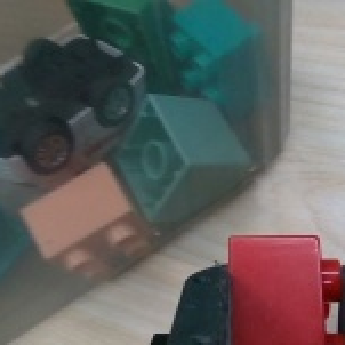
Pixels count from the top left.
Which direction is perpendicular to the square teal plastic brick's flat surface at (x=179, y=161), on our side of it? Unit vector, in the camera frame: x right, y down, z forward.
(0.49, 0.68, -0.54)

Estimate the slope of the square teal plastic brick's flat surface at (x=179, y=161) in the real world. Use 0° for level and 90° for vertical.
86°.

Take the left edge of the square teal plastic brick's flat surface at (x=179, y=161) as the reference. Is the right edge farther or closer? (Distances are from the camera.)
Farther.

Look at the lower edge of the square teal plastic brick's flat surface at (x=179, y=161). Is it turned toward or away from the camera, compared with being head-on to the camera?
Away from the camera.

